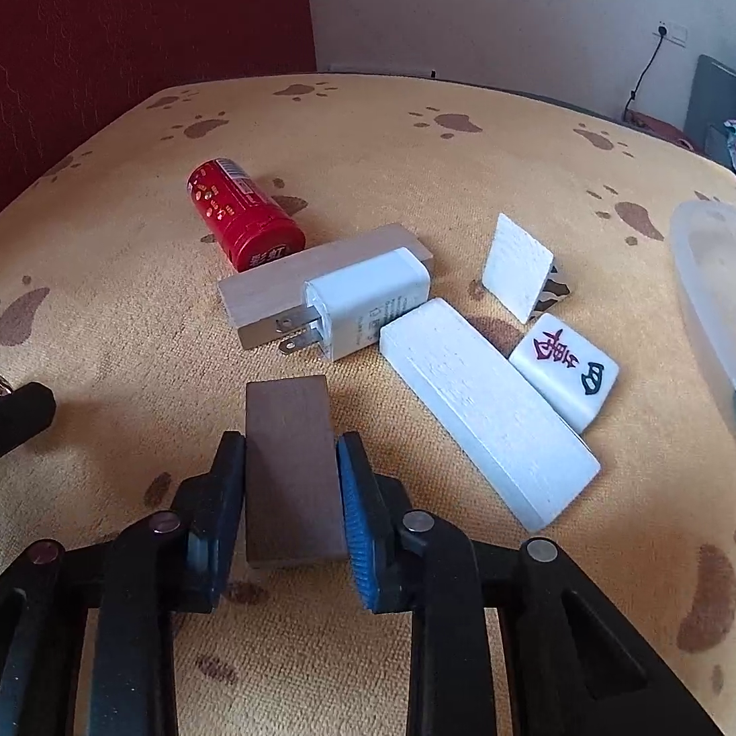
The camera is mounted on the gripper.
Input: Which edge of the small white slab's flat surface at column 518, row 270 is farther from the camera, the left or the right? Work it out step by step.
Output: Normal (right, down, forward): (-0.84, 0.46, -0.30)
Result: left
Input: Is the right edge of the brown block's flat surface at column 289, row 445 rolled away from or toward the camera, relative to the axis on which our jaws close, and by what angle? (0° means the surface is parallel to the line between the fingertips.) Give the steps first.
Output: Normal (right, down, forward): (0.08, -0.66, -0.74)
Line between the fingertips: (0.98, 0.00, 0.18)
Result: toward by 3°
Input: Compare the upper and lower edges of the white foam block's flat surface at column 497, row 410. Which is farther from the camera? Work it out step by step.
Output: Normal (right, down, forward): (0.02, -0.56, -0.83)
Result: upper
